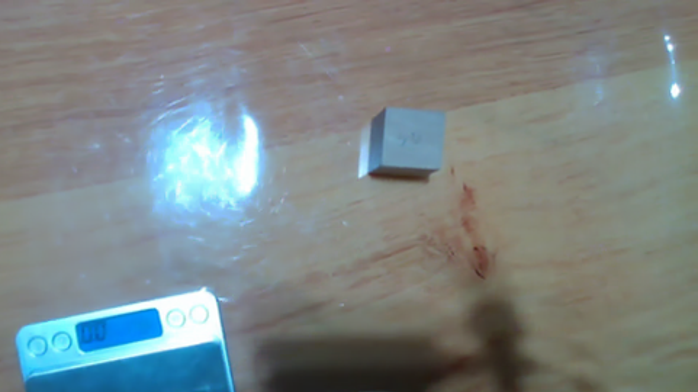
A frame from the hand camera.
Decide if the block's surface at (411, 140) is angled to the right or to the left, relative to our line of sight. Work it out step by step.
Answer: Normal (right, down, forward): (0.17, -0.07, -0.98)
Result: Right
